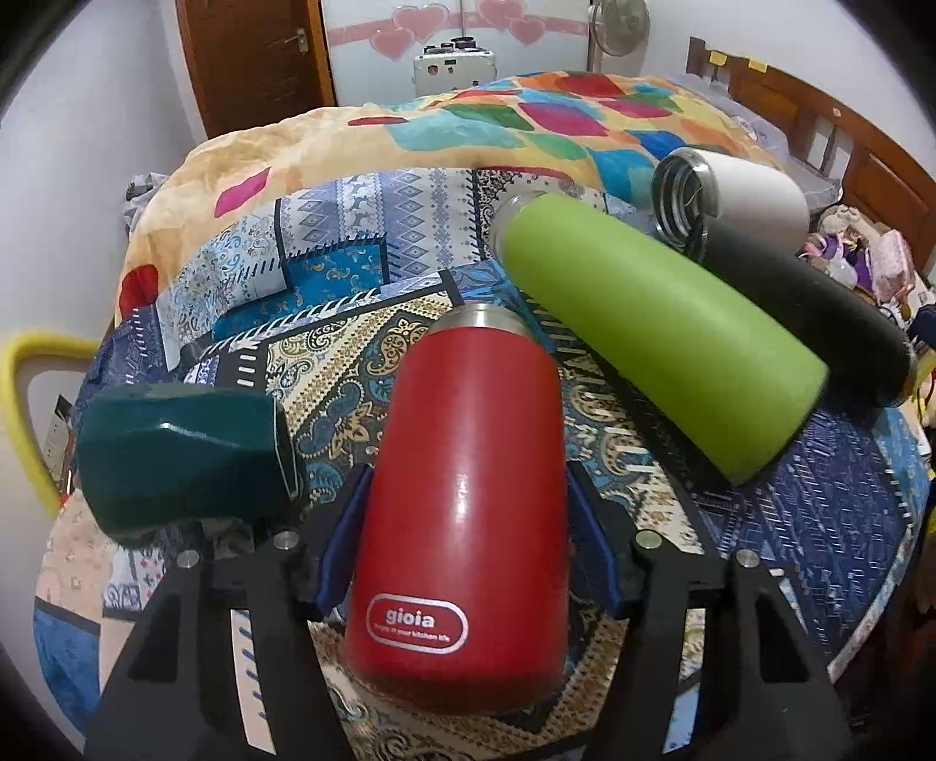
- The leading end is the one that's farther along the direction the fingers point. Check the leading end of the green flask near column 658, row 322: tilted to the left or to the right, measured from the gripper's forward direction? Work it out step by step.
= Ends: left column 511, row 221; right column 787, row 444
Axis, right to left (right, down, forward): (-0.53, -0.64, 0.55)
Fingers: (-0.01, -0.27, 0.96)
Result: Left.
